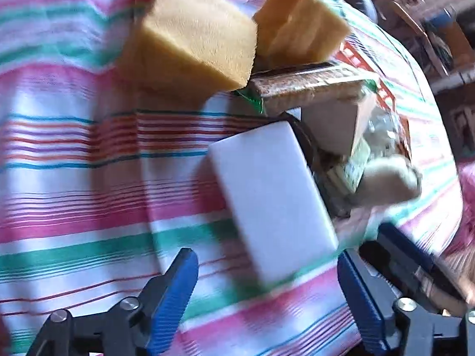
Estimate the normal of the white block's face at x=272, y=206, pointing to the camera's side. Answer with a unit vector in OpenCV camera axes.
(0.13, -0.12, -0.99)
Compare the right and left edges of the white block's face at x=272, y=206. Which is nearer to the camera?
Left.
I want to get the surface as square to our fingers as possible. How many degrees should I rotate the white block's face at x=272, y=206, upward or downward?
Turn it 21° down.
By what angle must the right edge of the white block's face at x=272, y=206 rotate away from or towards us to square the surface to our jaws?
Turn it 13° towards us.
